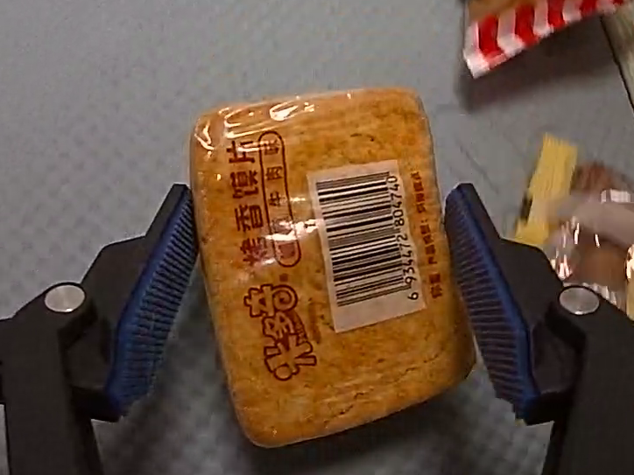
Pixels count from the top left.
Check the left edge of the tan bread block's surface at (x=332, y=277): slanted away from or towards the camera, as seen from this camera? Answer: towards
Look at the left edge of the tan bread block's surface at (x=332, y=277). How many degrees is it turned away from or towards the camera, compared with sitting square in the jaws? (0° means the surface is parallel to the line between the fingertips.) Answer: 12° towards
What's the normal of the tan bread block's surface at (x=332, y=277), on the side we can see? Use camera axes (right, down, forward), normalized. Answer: (0.21, 0.03, -0.98)
